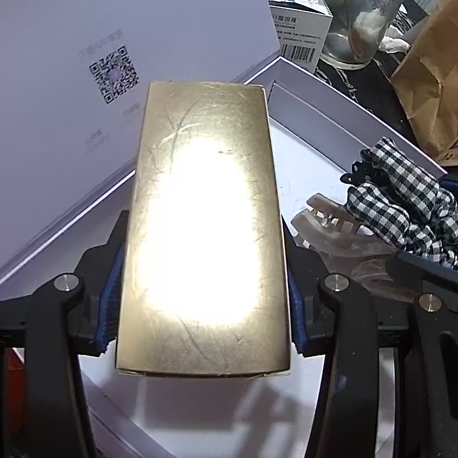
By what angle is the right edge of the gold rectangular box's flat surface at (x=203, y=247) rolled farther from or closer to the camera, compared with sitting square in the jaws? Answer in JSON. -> {"direction": "closer", "degrees": 1}
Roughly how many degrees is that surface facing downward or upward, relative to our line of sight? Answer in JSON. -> {"direction": "up", "degrees": 14}
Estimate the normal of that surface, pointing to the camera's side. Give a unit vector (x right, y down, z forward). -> (0.09, -0.29, -0.95)
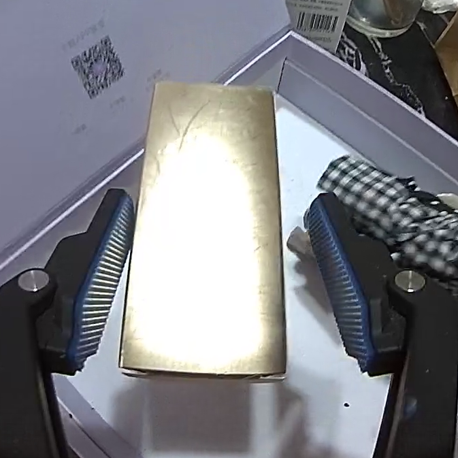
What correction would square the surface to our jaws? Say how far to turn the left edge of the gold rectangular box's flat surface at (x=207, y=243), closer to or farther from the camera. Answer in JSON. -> {"turn": "farther", "degrees": 2}
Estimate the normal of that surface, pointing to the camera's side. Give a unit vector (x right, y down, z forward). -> (0.07, -0.36, -0.93)
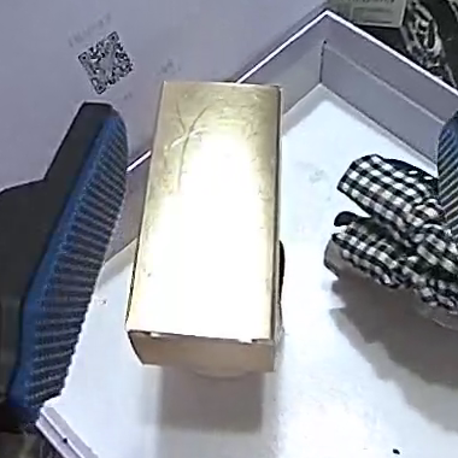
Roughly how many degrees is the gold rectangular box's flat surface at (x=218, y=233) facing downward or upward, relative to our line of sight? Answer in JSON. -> {"direction": "up", "degrees": 26}
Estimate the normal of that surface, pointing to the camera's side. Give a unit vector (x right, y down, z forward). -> (-0.03, -0.45, -0.89)
